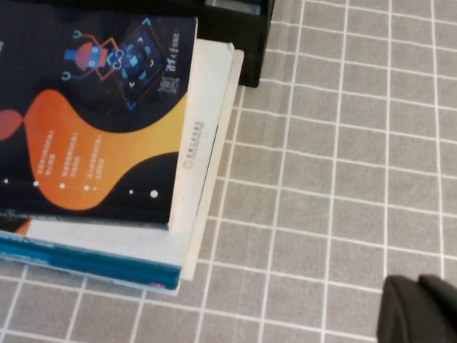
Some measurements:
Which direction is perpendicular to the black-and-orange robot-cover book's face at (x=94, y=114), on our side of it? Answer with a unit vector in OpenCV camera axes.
(0.04, -0.43, -0.90)
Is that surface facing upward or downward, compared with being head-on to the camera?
up
